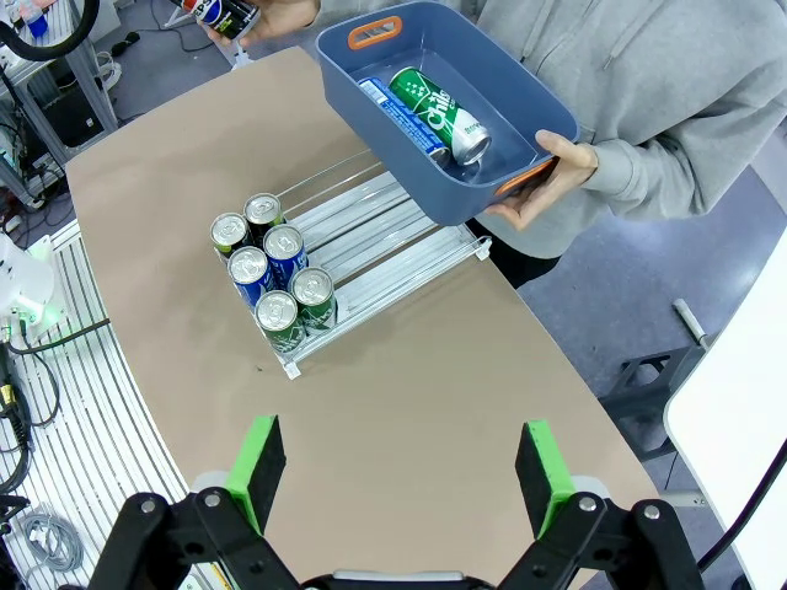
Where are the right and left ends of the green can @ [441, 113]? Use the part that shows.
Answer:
[483, 154] and [397, 73]
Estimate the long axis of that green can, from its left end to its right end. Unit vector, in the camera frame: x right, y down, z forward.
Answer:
(0.62, 0.76, -0.19)
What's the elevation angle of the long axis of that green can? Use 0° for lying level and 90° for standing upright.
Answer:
3°.
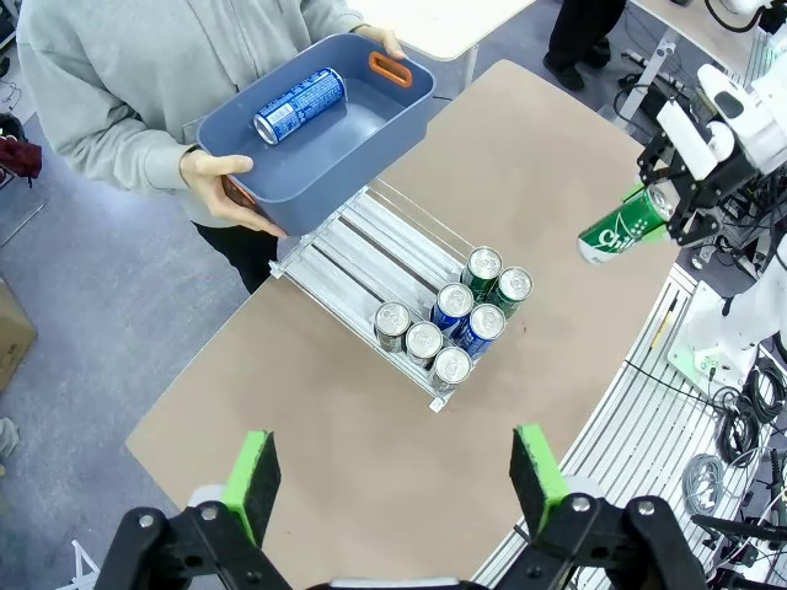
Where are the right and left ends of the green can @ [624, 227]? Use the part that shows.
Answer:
[666, 196] and [582, 256]
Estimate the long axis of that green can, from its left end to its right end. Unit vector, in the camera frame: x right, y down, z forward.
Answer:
(0.37, -0.39, -0.84)
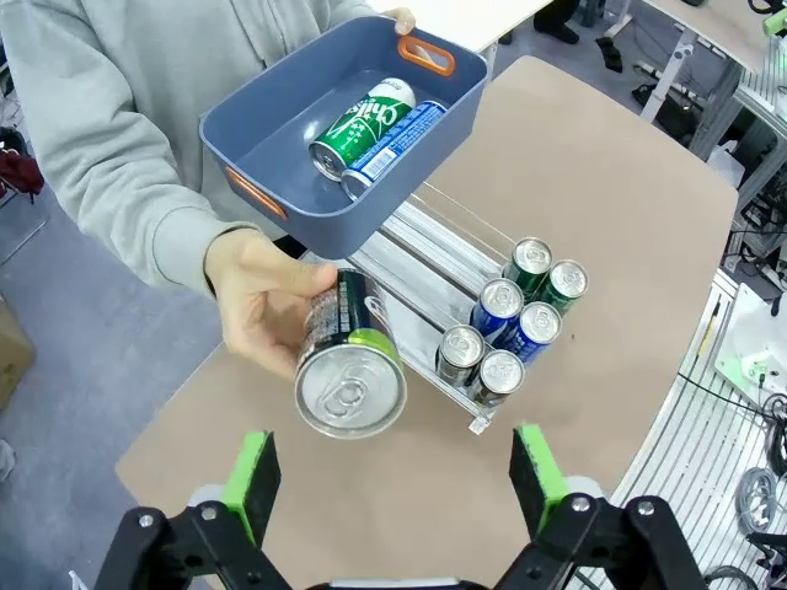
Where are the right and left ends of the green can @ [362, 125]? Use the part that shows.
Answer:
[407, 84] and [317, 168]
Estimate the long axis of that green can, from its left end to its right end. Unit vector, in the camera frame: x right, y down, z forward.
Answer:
(0.58, -0.75, 0.31)
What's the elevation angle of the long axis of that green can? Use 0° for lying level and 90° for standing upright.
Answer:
0°.
